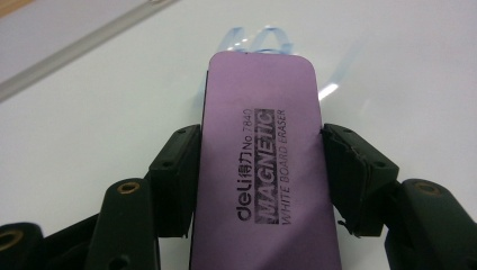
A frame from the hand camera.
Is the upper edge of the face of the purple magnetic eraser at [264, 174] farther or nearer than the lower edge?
farther
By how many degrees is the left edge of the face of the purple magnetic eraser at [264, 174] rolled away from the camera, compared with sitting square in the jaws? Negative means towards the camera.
-3
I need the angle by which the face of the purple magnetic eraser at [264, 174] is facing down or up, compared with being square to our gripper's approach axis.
42° up
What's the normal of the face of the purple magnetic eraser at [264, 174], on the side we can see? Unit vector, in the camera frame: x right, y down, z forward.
x=0.05, y=-0.42, z=-0.91
